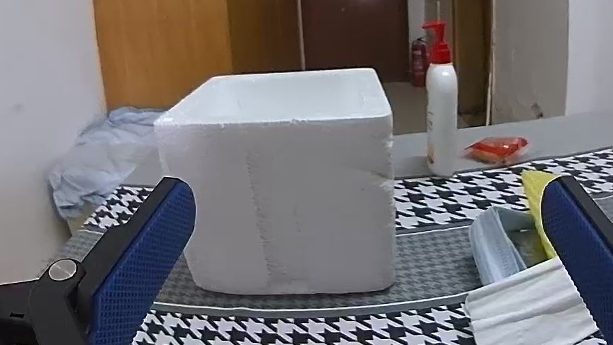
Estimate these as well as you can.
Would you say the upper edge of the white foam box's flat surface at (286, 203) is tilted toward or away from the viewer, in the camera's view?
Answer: Toward the viewer
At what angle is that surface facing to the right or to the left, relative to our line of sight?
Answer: 7 degrees to the left
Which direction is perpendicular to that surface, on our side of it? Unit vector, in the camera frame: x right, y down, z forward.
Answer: [-0.06, 0.43, -0.90]
